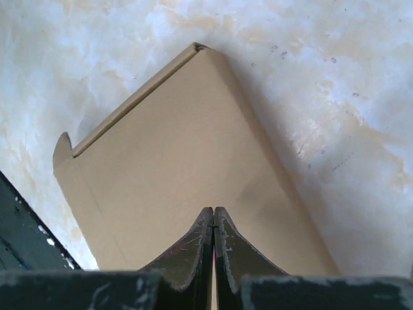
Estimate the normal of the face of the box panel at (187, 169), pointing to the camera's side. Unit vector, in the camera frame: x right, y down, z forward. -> [-0.45, 0.14, -0.88]
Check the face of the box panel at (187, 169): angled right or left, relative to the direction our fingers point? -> Left.
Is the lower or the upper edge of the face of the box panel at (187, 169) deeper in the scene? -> Lower.
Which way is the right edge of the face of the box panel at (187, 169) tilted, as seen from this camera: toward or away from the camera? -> Toward.
